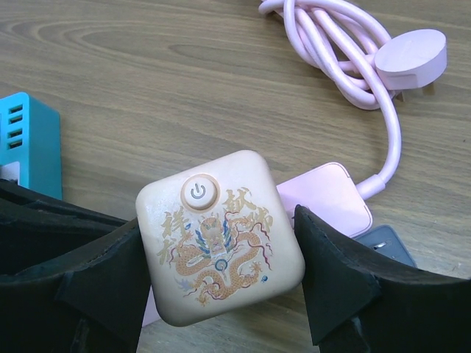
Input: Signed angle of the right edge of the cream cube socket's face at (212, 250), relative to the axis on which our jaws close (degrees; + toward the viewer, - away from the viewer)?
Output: 0
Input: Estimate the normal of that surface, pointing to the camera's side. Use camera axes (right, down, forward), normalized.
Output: [-0.02, -0.22, -0.98]
